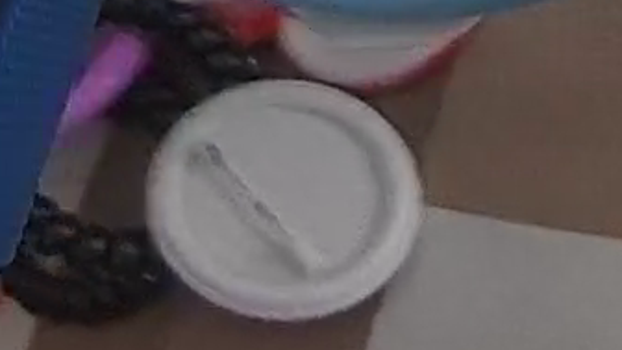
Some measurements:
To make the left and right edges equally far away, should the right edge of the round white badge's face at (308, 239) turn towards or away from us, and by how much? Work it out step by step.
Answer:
Normal (right, down, forward): x=-0.05, y=-0.35, z=-0.94
Result: turn it 3 deg away from us
